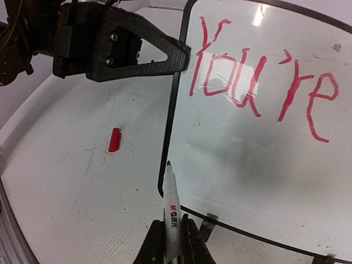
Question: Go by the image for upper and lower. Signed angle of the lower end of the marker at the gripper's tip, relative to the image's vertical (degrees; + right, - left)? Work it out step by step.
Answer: Ends: lower (175,263); upper (169,161)
Result: 3

